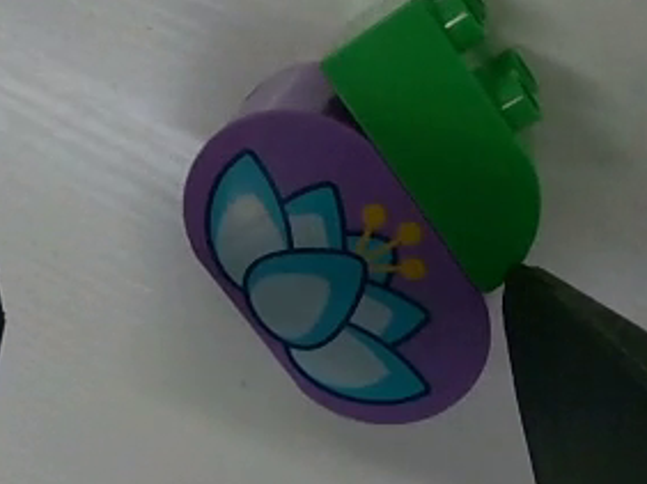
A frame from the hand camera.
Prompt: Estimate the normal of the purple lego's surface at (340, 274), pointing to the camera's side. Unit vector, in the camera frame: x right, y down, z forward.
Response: x=-0.18, y=0.42, z=-0.89

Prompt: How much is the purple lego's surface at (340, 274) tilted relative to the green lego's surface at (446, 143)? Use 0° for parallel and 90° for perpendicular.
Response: 1°

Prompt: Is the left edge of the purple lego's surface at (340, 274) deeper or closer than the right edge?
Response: Deeper

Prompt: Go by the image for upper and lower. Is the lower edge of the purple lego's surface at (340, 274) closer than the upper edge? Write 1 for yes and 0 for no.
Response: 0

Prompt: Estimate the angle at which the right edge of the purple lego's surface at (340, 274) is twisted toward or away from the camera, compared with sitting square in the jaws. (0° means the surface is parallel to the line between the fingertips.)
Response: 12° toward

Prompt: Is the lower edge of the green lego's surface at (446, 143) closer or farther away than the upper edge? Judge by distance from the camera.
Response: Farther away

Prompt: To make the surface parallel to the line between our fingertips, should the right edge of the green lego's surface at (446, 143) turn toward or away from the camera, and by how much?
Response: Turn it 12° away from the camera

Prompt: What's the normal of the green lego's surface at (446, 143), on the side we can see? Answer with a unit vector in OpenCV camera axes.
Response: x=-0.17, y=0.41, z=-0.89

